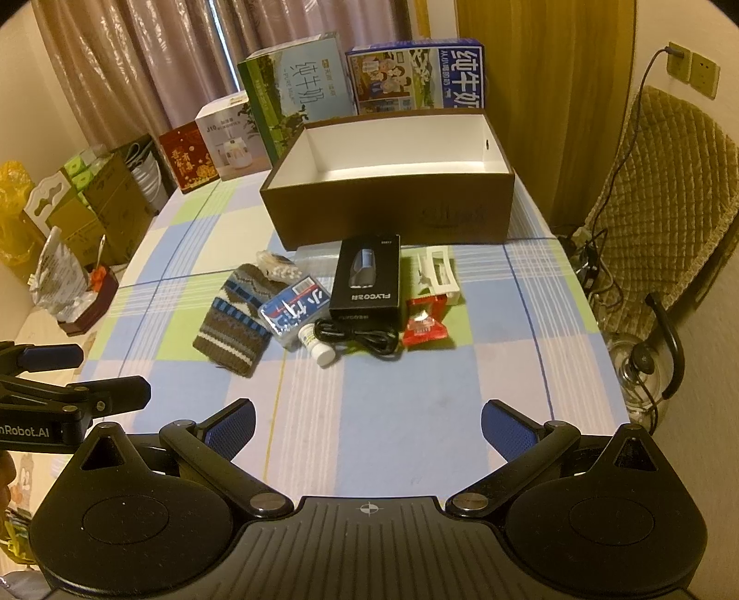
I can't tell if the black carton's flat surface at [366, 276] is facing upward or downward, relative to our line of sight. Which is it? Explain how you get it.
Normal (right, down, forward): [-0.16, -0.65, -0.74]
Result: Up.

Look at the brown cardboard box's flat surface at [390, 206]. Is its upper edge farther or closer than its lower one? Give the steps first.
Normal (right, down, forward): [-0.11, 0.79, -0.61]
Result: Closer.

